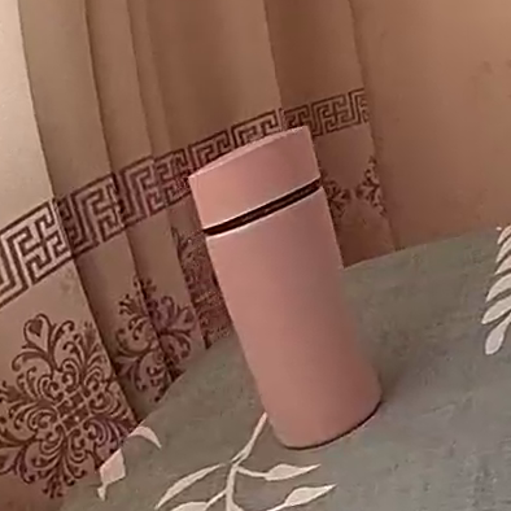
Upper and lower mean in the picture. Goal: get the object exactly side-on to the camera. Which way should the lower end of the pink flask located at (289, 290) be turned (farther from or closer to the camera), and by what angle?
turn it closer to the camera by 14 degrees
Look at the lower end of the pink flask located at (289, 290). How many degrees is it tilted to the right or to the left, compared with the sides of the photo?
right by 13 degrees
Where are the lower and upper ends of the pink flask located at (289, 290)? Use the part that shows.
(331, 442) and (258, 138)
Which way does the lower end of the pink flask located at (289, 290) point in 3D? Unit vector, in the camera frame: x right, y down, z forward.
x=0.29, y=0.94, z=0.18
